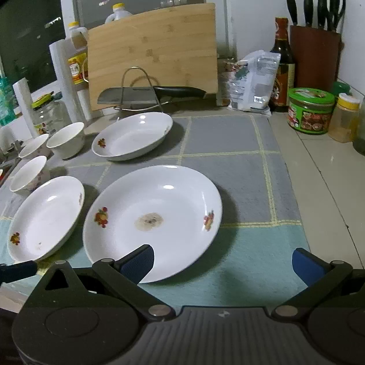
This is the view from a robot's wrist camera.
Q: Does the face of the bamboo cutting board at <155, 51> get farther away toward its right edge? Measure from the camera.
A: nope
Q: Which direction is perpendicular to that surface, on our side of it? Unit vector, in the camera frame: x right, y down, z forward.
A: [-0.16, 0.40, -0.90]
